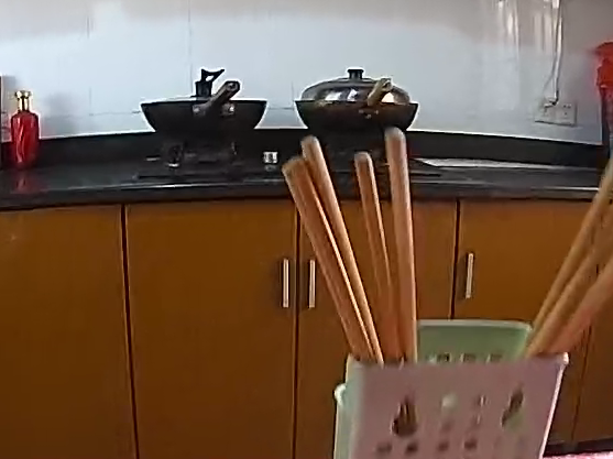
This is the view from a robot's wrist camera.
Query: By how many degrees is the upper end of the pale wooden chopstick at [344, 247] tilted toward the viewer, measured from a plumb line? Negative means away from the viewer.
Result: 22
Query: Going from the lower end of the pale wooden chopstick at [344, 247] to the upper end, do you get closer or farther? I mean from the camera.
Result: closer
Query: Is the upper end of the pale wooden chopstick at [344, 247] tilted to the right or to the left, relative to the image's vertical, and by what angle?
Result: to the left by 18 deg
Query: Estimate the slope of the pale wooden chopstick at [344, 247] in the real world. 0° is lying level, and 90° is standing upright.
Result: 62 deg
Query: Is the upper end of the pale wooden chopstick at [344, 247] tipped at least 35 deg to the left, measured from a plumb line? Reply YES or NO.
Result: NO
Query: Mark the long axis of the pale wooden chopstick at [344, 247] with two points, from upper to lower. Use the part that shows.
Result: [307, 136] and [378, 359]
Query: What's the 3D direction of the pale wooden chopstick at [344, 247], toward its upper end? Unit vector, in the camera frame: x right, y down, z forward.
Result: [-0.29, -0.83, -0.48]
